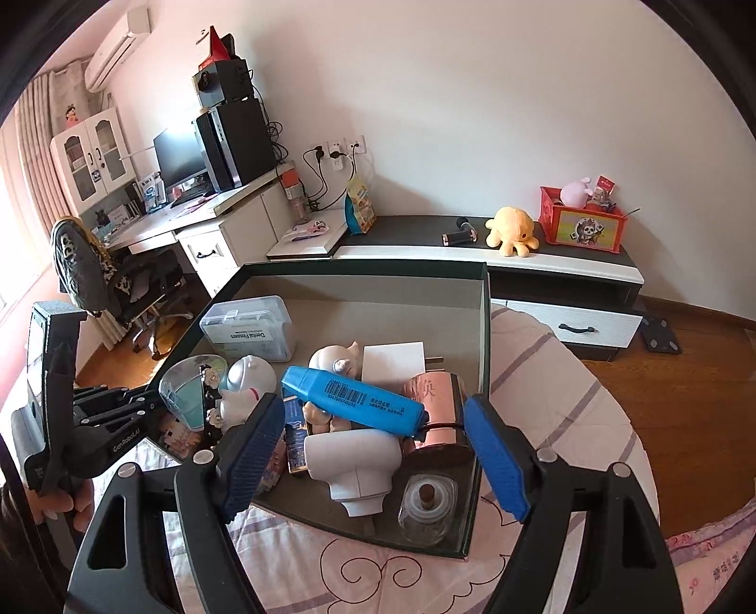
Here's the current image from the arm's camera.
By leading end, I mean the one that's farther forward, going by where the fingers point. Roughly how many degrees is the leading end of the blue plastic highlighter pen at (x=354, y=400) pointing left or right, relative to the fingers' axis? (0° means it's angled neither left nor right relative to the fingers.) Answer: 61° left.
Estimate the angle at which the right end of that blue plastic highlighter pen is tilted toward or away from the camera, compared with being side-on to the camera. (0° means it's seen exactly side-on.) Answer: 28° toward.
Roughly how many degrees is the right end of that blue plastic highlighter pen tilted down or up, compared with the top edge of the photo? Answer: 19° down.
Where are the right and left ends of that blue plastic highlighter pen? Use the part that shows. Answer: (x=426, y=423) and (x=283, y=373)
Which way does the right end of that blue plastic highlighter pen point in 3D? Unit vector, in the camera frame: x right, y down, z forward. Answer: [0.88, 0.16, -0.44]
